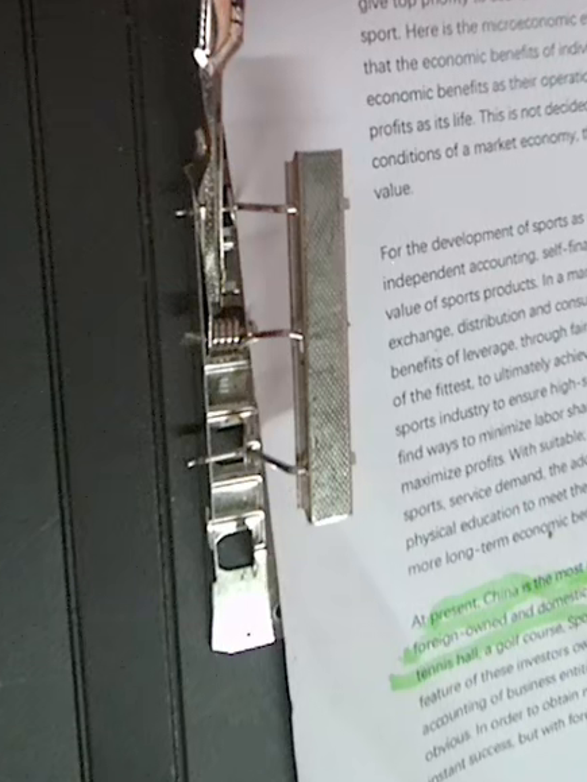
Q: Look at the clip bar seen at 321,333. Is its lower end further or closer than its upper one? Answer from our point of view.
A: further
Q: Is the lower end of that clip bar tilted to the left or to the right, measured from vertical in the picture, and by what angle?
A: right by 1°
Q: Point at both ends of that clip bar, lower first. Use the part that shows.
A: 326,523 and 317,150
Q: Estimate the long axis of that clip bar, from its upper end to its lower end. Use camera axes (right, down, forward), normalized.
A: (0.04, 0.95, 0.30)
